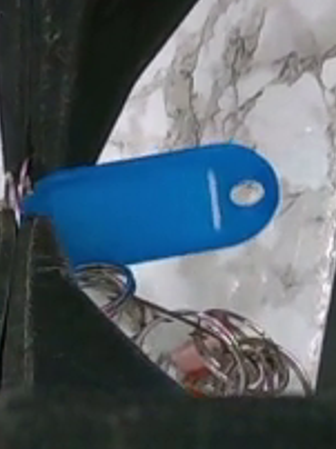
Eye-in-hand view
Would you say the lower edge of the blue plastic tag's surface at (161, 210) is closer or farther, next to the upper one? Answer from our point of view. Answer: Farther.
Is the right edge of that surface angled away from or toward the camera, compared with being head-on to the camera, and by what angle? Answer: 7 degrees away.
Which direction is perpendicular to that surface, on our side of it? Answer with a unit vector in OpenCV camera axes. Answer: x=0.11, y=0.37, z=-0.92
